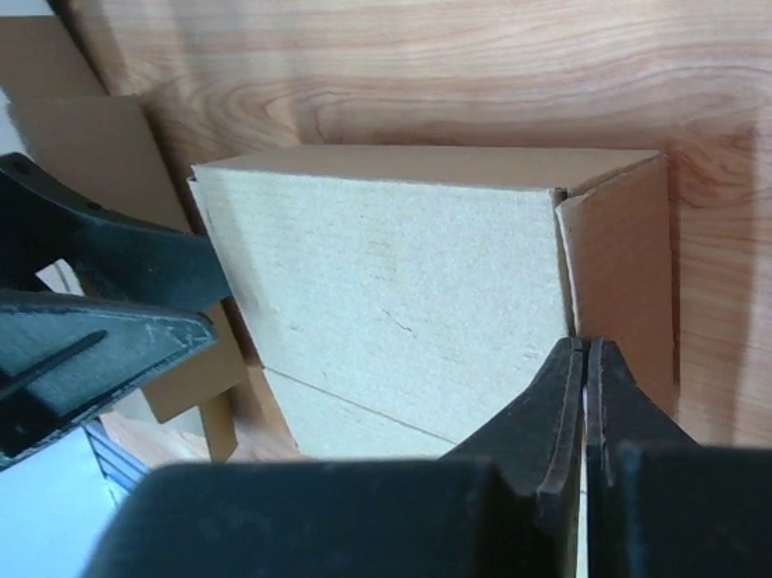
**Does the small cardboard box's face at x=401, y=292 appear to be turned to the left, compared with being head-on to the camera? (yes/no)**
yes

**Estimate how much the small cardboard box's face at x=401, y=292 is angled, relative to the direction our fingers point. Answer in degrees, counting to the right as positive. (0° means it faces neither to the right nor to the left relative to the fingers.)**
-34

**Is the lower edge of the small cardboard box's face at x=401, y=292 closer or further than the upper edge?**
further

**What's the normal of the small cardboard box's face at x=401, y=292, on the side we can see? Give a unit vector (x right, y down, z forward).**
[-0.74, 0.40, -0.54]

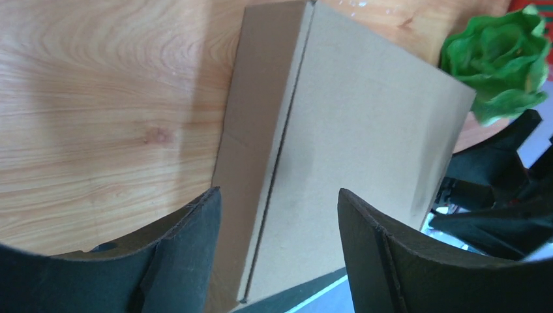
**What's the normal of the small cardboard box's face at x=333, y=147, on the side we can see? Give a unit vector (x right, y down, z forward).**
[0.60, 0.33, -0.73]

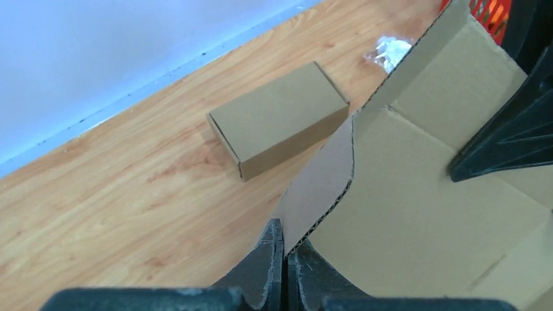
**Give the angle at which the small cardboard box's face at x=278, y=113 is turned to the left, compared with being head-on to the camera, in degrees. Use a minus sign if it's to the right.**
0

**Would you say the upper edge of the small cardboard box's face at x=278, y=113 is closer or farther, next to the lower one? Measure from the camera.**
farther

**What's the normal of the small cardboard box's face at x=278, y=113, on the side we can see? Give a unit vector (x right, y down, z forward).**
[-0.01, -0.42, -0.91]

